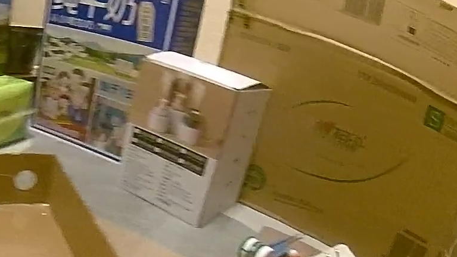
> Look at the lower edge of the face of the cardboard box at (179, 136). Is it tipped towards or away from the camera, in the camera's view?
away
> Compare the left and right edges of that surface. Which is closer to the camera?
right
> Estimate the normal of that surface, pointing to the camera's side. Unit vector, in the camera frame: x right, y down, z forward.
x=-0.37, y=0.11, z=-0.92
